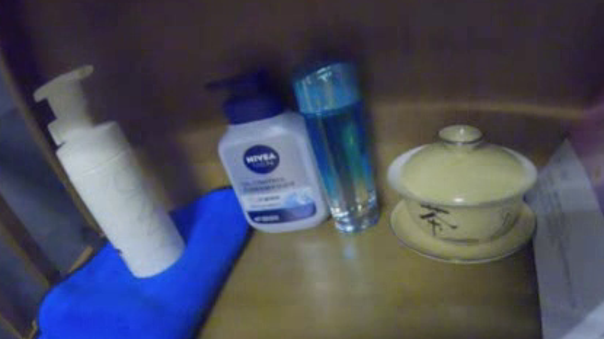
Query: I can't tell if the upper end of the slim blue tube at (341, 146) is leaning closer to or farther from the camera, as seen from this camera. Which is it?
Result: closer
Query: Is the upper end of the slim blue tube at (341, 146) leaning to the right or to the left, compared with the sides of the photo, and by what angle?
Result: 12 degrees left
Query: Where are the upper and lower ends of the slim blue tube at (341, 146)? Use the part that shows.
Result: (324, 63) and (359, 232)
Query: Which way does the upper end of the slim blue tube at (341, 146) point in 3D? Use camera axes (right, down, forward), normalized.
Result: [-0.23, -0.87, -0.45]
